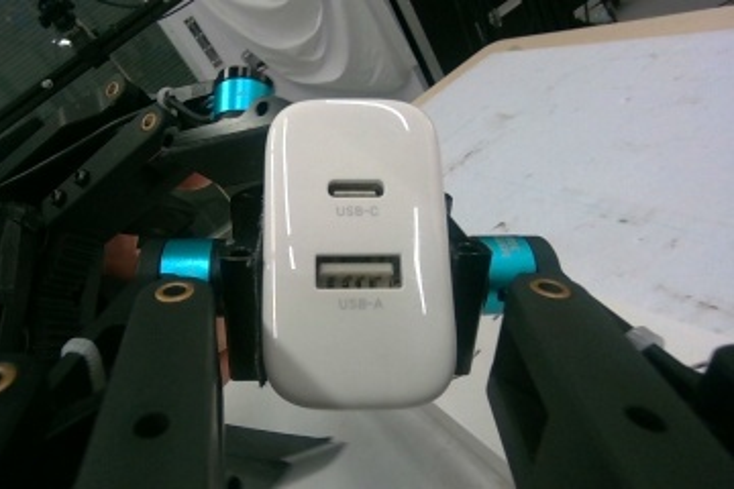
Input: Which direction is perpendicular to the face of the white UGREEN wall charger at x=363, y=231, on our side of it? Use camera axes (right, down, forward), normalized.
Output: [0.19, -0.20, -0.96]
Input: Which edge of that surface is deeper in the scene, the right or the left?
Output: the right edge
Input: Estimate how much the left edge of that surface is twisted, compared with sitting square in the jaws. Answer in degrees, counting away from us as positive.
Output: -2
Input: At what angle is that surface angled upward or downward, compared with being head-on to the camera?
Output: upward by 13 degrees
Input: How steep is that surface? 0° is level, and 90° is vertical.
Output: 58 degrees
